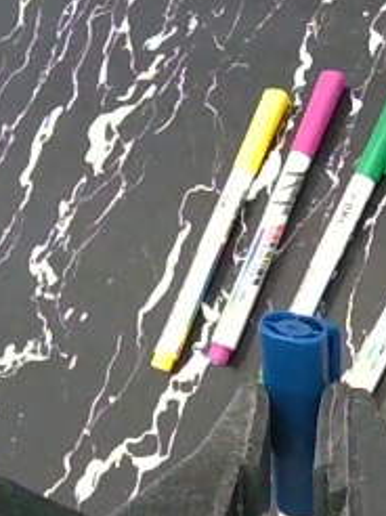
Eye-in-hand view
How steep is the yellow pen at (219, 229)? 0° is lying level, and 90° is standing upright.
1°
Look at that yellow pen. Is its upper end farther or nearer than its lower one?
farther
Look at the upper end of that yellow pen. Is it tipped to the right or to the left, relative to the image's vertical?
to the right
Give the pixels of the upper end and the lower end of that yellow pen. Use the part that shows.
(280, 89) and (158, 369)
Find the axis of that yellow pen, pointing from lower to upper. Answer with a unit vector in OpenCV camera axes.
x=0.40, y=-0.91, z=0.13
